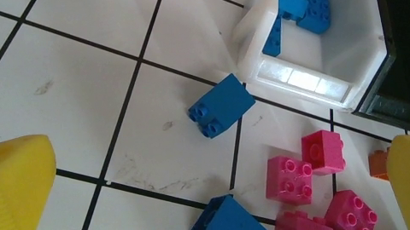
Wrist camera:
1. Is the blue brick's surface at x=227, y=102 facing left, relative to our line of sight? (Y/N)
N
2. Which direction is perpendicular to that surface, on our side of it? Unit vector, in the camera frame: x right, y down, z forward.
(0.34, -0.27, -0.90)
